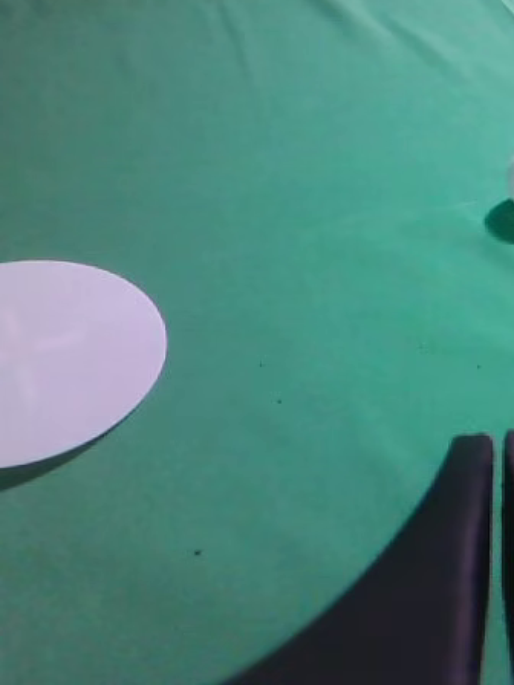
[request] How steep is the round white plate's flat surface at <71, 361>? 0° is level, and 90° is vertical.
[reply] 6°
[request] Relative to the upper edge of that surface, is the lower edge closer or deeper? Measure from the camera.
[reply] closer
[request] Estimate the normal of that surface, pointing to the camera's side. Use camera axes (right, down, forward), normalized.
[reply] (-0.06, -0.66, -0.75)
